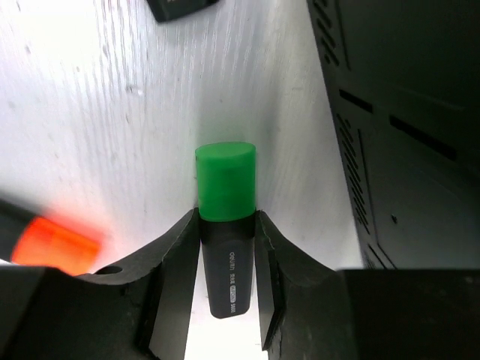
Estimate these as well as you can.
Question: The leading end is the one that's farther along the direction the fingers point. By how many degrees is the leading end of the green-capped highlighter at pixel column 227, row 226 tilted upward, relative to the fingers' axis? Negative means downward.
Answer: 65

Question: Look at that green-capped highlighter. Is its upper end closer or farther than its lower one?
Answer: closer

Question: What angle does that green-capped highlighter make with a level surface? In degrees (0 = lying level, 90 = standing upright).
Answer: 3 degrees

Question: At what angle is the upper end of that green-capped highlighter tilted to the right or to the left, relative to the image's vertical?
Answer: 0 degrees

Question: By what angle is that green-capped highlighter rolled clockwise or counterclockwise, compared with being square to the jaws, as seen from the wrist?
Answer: 1 degree clockwise

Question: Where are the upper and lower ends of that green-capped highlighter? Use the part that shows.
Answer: column 227, row 142 and column 227, row 317

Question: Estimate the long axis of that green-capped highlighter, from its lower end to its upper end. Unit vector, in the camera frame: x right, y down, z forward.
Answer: x=0.02, y=-0.90, z=-0.43

